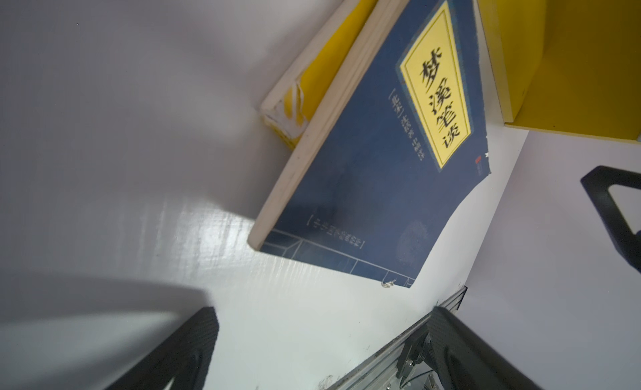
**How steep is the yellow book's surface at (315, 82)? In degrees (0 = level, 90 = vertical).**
1°.

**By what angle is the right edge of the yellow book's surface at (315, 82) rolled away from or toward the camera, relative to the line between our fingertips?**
39° away.

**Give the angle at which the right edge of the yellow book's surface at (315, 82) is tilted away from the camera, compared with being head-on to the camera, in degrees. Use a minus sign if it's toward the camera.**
38

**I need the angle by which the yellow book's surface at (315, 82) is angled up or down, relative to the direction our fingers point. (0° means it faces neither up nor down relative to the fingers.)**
1° down.

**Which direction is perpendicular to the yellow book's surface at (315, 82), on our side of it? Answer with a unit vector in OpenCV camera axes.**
x=0.63, y=0.36, z=-0.69

